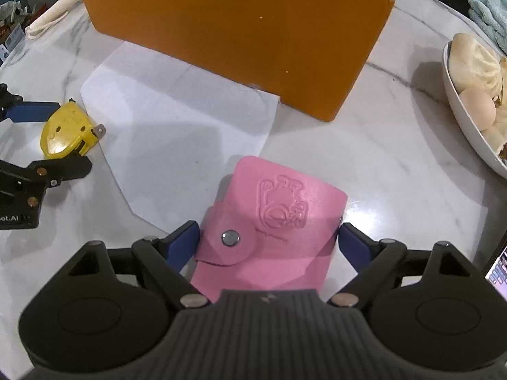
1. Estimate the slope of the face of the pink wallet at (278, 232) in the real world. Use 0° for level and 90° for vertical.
3 degrees
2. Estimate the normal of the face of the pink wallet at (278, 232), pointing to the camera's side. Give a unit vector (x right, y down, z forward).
[0.05, -0.25, -0.97]
